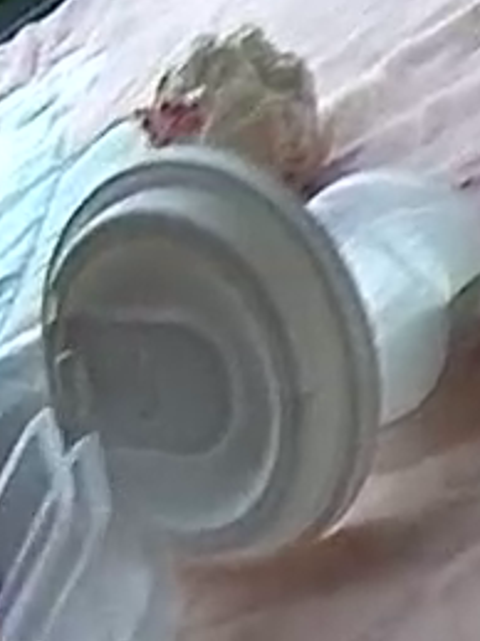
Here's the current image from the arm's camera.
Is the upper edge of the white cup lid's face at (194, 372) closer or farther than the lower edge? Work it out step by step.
Normal (right, down, forward): x=-0.53, y=0.26, z=-0.81
Result: closer

